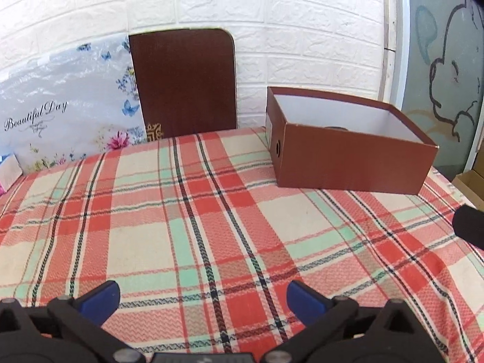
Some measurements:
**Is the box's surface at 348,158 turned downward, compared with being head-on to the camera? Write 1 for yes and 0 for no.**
1

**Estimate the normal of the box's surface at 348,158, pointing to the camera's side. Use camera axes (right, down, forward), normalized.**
[0.02, 0.63, -0.77]

